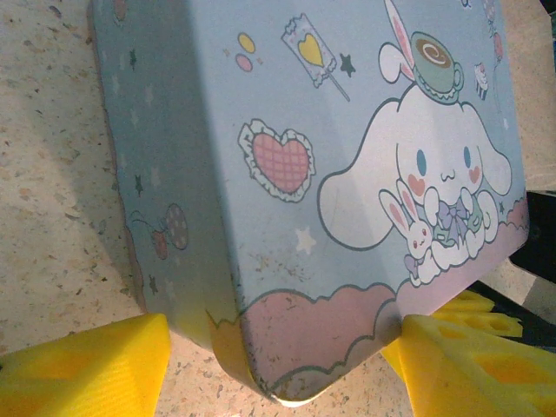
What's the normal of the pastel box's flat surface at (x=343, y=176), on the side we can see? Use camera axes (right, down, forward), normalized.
x=0.60, y=-0.08, z=-0.79
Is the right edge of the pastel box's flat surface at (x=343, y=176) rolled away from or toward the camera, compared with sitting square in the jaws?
Away.
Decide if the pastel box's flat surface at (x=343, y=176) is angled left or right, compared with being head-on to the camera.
Right.
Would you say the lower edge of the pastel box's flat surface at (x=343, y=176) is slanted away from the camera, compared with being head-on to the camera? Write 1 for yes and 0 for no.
0
